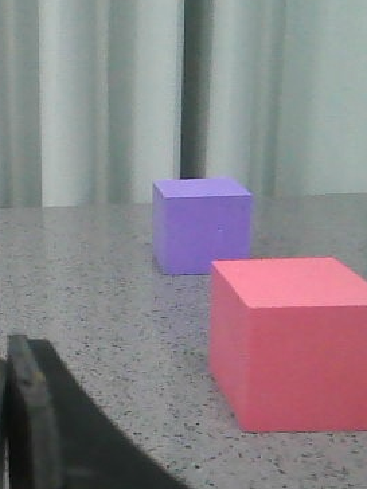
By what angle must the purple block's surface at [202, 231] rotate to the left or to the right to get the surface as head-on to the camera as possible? Turn it 13 deg left.
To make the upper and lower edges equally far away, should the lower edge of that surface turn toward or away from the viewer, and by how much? Turn it 18 deg toward the viewer.
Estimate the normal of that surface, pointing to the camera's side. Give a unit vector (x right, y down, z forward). x=0.20, y=0.32, z=-0.93
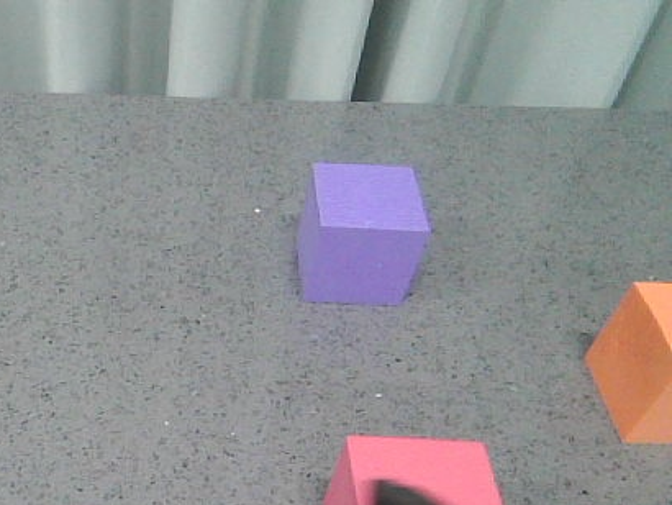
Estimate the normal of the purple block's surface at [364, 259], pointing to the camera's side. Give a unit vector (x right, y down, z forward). x=0.12, y=0.68, z=-0.73
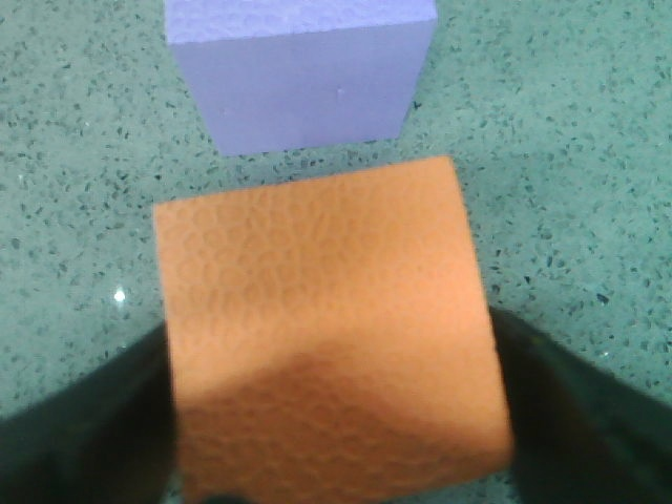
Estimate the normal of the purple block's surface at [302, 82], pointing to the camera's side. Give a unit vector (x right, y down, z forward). x=0.12, y=0.97, z=-0.22
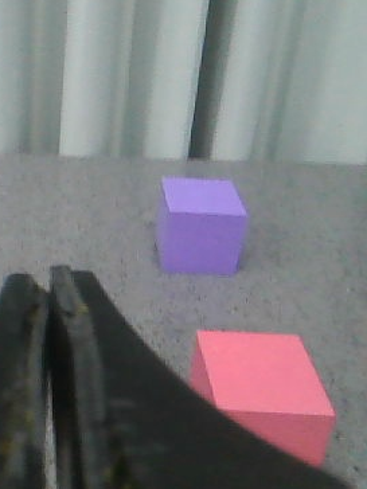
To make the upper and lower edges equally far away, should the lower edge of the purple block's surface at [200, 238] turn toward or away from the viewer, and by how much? Turn it 35 deg toward the viewer.
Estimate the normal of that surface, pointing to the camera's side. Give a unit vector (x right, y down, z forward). x=0.13, y=0.57, z=-0.81
